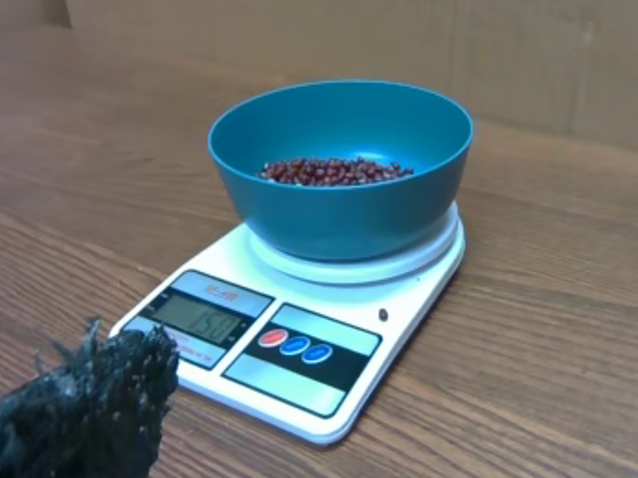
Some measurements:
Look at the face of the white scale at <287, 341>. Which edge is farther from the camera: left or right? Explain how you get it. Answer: Normal (right, down, forward): x=-0.14, y=-0.76, z=-0.64
Result: left
